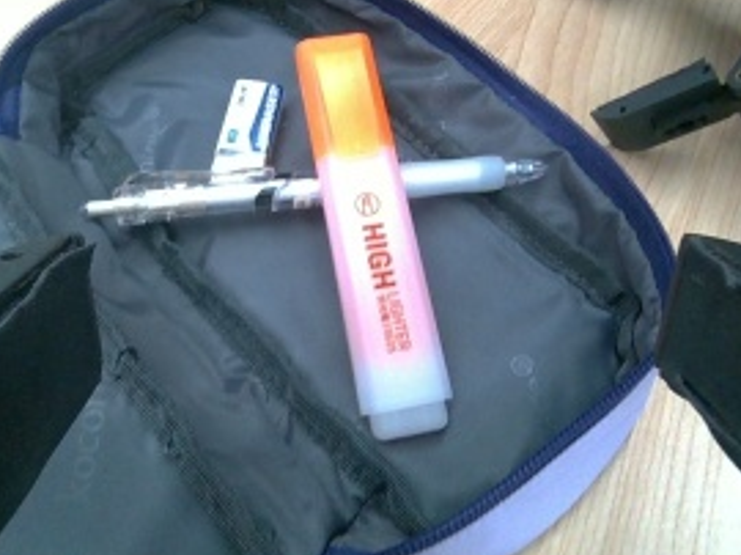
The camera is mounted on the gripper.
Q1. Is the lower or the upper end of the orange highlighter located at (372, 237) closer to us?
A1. lower

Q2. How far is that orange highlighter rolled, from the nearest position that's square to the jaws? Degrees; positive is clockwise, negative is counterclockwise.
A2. -12

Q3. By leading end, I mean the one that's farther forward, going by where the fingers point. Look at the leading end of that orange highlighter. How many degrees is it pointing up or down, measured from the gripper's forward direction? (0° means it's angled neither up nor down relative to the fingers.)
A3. 58 degrees up

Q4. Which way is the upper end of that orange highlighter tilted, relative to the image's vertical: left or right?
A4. left

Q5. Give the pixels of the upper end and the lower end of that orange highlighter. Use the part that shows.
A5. (331, 34) and (411, 436)

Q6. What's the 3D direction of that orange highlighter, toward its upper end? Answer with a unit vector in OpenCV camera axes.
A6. x=-0.18, y=-0.96, z=0.21

